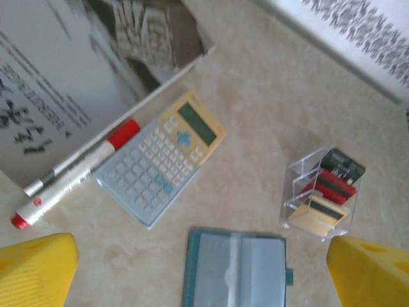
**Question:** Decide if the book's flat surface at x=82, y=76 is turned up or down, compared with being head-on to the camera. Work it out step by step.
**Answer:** Normal (right, down, forward): (0.53, -0.20, -0.82)
Result: up

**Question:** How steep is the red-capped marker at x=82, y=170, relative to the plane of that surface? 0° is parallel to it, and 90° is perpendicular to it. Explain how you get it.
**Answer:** Ends: right x=137, y=123; left x=15, y=227
Axis, left to right (right, down, forward): (0.56, -0.65, 0.52)
Other normal: (0.53, -0.20, -0.82)
Result: 0 deg

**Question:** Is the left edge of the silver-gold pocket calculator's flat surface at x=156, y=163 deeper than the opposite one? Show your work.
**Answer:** Normal (right, down, forward): (0.53, -0.22, -0.82)
Result: no

